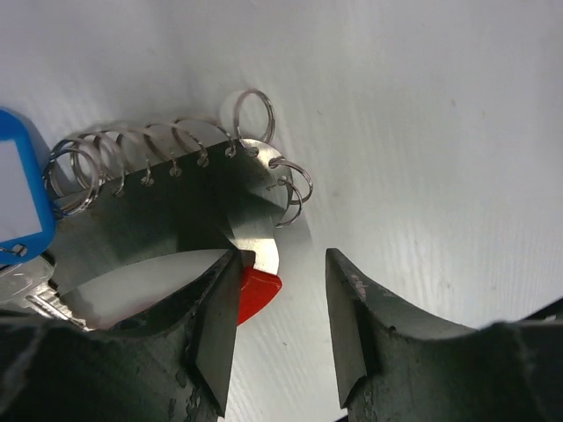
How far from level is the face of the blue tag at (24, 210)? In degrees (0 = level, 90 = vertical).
11 degrees
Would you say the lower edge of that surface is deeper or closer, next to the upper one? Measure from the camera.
Deeper
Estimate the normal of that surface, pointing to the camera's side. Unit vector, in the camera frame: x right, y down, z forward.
x=0.27, y=0.18, z=-0.95
